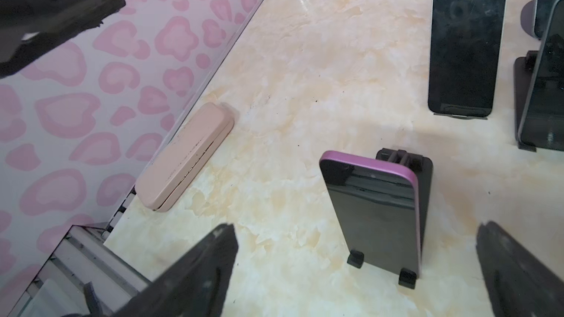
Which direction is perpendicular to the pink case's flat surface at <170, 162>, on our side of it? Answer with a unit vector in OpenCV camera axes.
(-0.51, -0.33, -0.79)
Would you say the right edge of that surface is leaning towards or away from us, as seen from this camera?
towards
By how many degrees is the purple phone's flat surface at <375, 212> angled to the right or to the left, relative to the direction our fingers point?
22° left
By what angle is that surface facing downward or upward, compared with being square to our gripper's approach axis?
13° down
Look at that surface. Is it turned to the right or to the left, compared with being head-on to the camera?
left
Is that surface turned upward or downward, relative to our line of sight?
down
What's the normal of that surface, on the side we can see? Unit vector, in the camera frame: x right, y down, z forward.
(-0.53, 0.73, -0.44)
